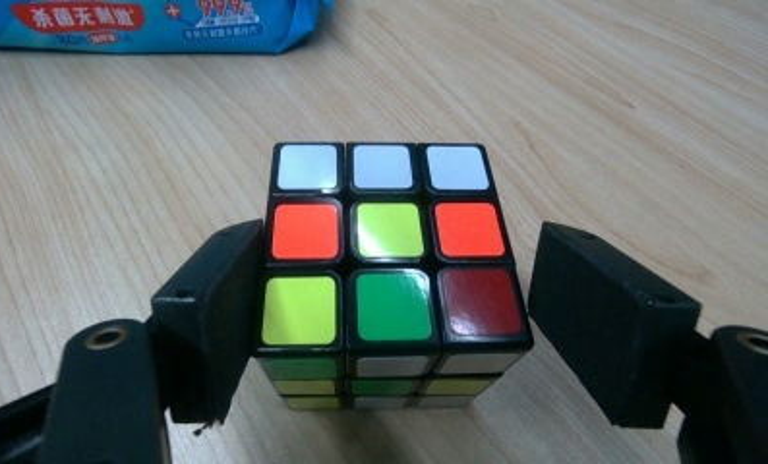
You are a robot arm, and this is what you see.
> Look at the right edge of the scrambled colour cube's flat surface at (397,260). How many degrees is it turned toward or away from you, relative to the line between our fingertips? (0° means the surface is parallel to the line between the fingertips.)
2° toward
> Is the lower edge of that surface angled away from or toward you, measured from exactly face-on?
toward
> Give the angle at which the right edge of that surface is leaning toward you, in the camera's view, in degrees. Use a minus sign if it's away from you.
-4
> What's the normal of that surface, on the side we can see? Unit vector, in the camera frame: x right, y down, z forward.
(0.03, -0.51, -0.86)
